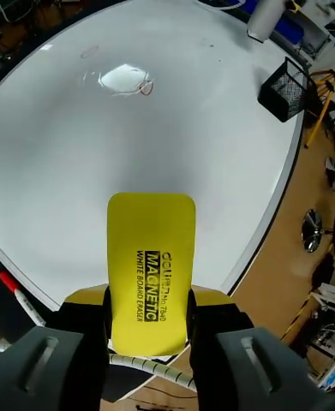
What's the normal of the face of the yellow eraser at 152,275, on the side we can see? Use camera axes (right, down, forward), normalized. (0.14, -0.07, -0.99)
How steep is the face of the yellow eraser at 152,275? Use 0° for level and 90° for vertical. 2 degrees
